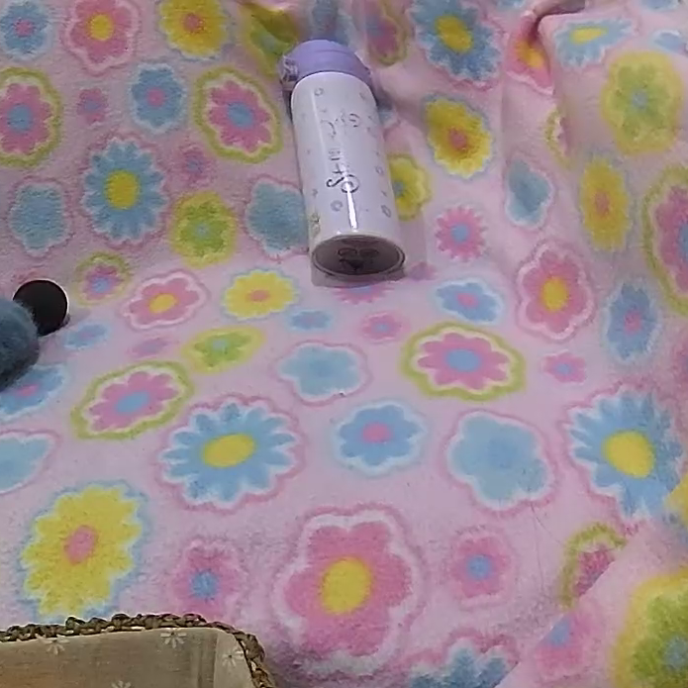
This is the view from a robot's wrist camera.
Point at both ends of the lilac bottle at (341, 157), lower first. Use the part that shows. (360, 277) and (315, 39)
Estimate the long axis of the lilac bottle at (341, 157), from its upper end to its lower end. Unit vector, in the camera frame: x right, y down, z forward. [0.06, 0.92, -0.39]
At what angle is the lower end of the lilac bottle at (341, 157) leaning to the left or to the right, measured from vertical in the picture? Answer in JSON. {"direction": "right", "degrees": 11}
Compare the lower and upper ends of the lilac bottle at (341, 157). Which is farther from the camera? upper
